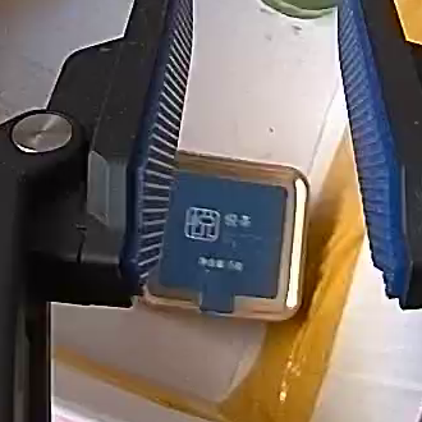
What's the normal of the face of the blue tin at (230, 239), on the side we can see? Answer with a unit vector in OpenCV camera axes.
(0.23, -0.08, -0.97)
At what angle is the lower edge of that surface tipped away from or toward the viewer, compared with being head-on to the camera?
3° toward the viewer
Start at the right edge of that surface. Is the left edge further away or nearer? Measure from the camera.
nearer
